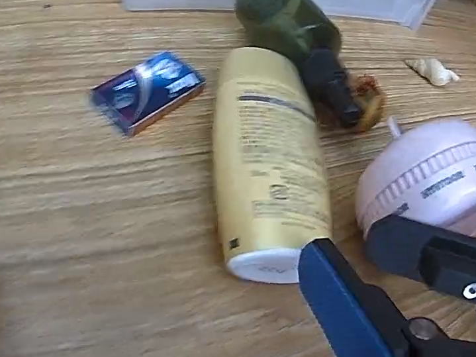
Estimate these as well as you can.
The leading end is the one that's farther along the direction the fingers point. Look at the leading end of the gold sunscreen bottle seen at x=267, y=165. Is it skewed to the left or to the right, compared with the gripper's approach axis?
Right
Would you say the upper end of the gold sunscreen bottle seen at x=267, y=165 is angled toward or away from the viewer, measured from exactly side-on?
Away
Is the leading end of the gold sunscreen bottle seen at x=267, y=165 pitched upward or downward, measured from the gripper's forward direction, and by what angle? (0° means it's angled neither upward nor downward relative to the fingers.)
Up by 35°
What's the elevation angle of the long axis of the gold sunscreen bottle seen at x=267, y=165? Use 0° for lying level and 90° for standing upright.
1°
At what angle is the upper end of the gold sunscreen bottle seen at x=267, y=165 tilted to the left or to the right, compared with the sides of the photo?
Left by 3°
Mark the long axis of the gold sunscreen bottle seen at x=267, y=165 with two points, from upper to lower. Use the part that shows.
x=258, y=46 and x=269, y=283
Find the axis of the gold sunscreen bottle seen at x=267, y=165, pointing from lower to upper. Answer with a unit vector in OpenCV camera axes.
x=0.01, y=-0.83, z=0.56
